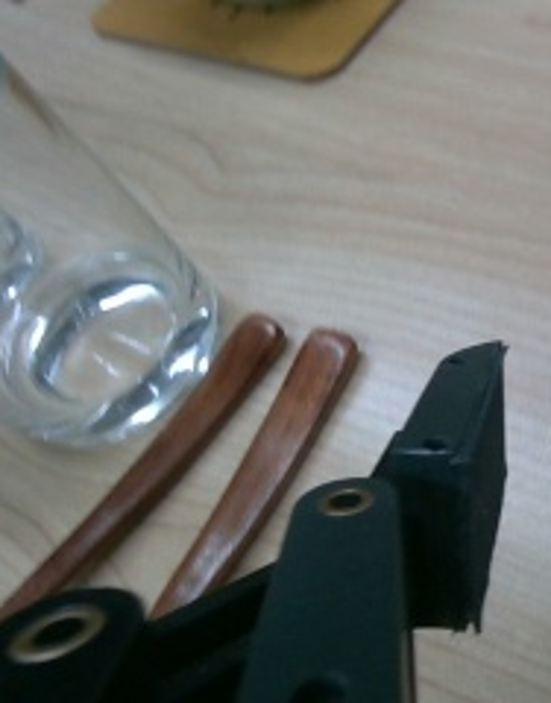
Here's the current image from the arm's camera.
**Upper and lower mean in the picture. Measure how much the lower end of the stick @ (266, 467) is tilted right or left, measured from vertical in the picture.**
left by 31 degrees

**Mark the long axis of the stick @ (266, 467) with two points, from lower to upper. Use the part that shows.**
(174, 623) and (345, 335)

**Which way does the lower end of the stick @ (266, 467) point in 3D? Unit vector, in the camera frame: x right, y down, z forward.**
x=-0.49, y=0.84, z=-0.24

